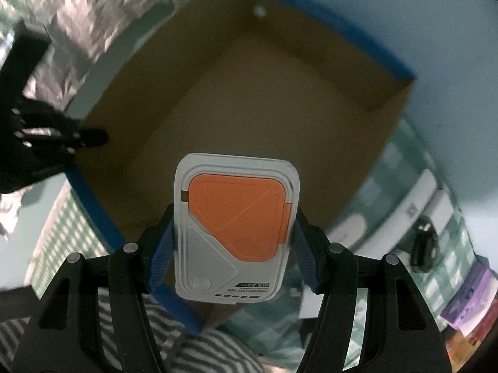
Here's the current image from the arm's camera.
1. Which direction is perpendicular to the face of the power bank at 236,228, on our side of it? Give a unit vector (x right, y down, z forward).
x=0.08, y=0.17, z=-0.98
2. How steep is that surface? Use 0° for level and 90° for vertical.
12°
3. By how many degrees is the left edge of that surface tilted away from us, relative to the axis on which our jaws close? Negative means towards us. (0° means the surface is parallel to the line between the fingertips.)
-1
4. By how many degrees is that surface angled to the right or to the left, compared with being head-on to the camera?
1° to the right
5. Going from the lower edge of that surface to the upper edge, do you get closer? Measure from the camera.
yes
